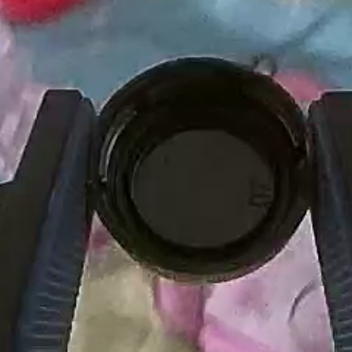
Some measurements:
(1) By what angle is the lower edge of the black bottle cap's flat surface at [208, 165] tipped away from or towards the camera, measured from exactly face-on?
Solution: towards by 1°
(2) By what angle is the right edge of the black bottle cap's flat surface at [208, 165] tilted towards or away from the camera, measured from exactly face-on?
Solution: towards by 6°
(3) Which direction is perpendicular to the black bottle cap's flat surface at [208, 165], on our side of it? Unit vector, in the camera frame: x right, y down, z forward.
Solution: (-0.14, -0.01, -0.99)
